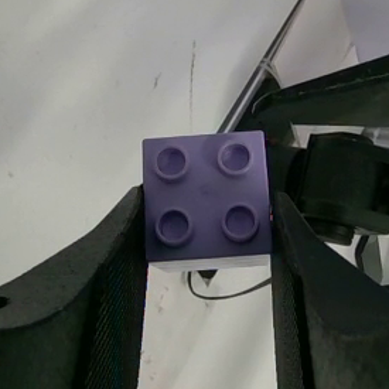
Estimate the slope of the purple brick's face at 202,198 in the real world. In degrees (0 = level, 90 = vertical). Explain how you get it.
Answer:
Normal (right, down, forward): (-0.08, -0.16, -0.98)
Up: (0.82, 0.17, -0.55)
Result: 64 degrees.
